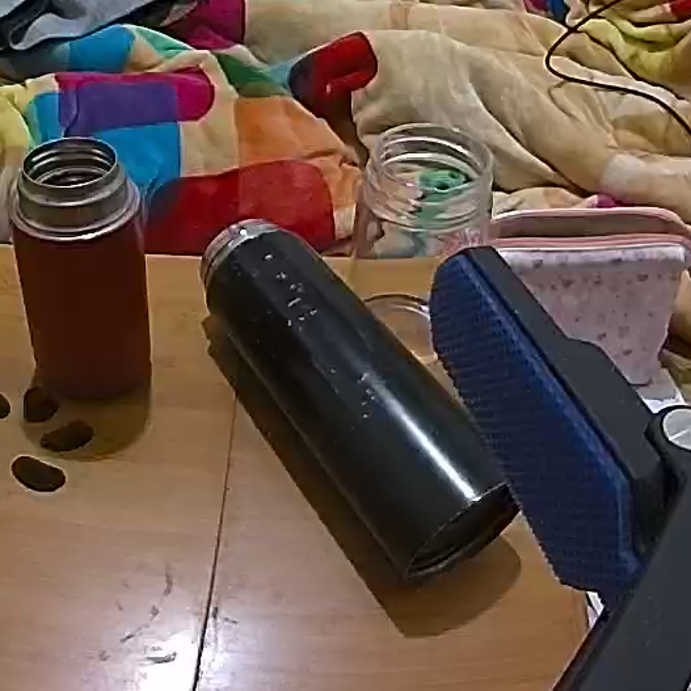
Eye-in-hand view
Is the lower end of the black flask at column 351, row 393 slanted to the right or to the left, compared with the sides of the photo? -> To the right.
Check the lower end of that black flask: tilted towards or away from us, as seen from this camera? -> Towards us.
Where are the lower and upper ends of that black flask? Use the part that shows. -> column 476, row 552 and column 223, row 231
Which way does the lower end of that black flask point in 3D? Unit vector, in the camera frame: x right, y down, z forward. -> [0.53, 0.64, -0.56]
